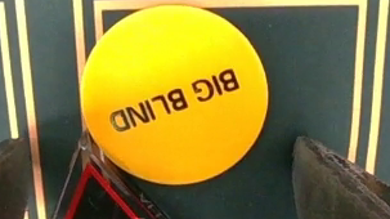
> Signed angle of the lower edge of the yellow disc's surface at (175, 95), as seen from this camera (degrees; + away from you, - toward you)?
17
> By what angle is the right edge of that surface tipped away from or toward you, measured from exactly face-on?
Toward by 2°.
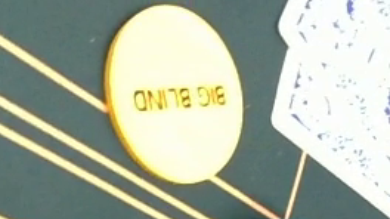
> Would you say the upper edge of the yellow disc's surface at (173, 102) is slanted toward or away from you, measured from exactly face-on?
Away.
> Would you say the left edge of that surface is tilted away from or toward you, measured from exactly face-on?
Toward.
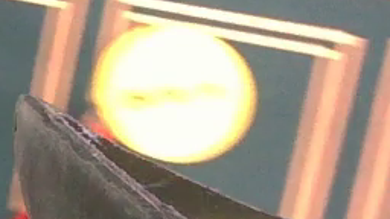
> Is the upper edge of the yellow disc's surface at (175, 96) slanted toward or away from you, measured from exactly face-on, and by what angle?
Toward by 5°.
